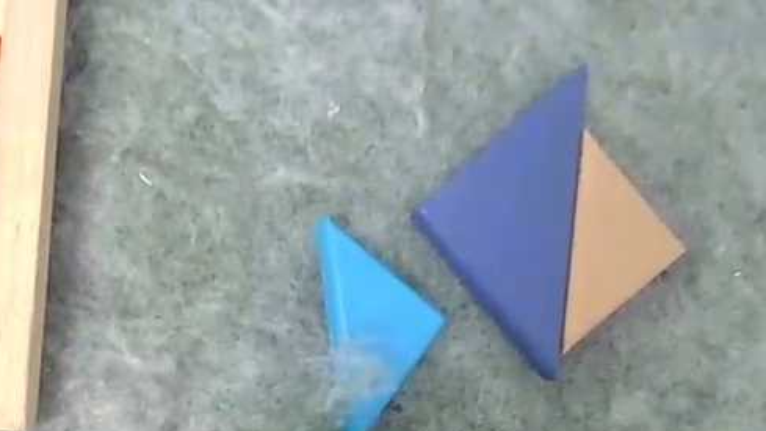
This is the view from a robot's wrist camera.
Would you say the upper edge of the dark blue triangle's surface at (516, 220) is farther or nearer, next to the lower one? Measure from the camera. farther
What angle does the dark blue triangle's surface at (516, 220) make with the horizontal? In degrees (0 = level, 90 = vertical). 1 degree
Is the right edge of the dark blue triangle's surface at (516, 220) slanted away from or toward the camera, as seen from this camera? away
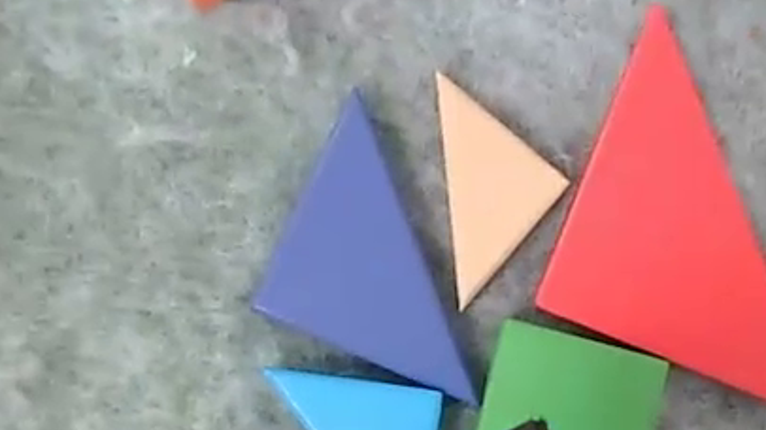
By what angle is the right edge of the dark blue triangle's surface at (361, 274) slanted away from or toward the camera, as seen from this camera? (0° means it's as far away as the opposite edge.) 4 degrees toward
